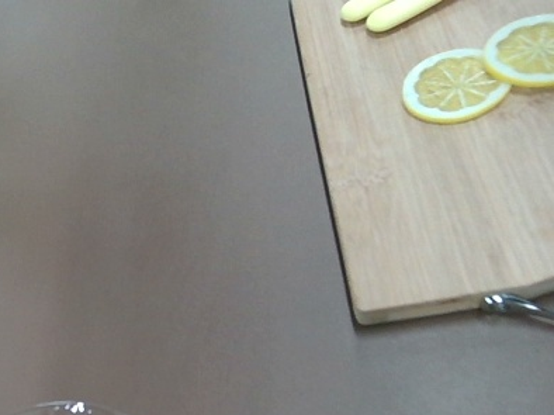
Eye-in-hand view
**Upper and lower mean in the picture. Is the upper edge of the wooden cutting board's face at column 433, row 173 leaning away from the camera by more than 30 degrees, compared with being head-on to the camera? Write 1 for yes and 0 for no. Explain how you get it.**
Normal (right, down, forward): [-0.18, -0.63, -0.76]
Result: 1

